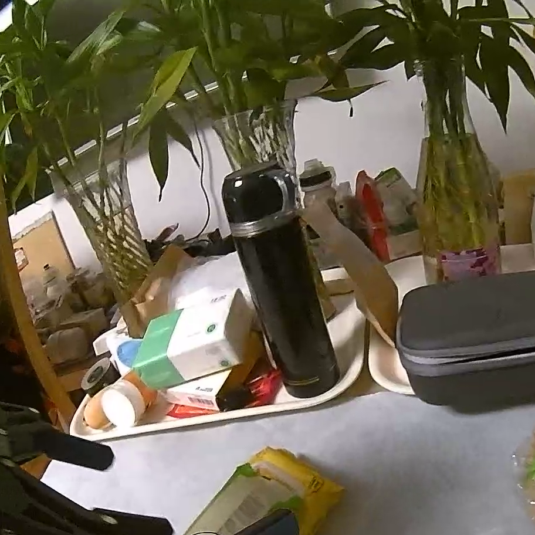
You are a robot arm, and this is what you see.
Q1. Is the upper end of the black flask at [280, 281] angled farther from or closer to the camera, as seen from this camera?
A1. Closer to the camera

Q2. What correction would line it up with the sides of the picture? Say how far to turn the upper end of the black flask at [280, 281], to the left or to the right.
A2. Turn it 15 degrees to the right

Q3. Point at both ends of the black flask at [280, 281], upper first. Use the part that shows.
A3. [252, 165] and [315, 396]

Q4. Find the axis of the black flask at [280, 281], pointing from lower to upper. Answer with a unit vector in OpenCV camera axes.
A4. x=-0.27, y=-0.89, z=-0.37

